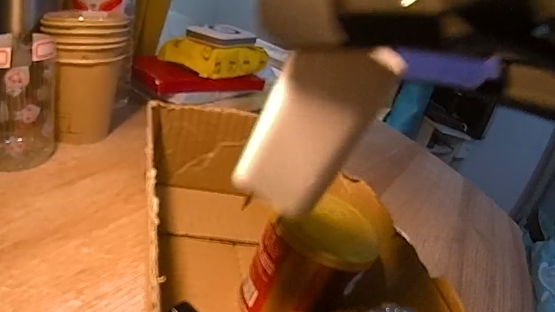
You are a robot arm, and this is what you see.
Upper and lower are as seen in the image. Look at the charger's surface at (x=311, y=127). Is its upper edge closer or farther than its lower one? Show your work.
Normal (right, down, forward): (-0.26, 0.33, -0.91)
Result: closer
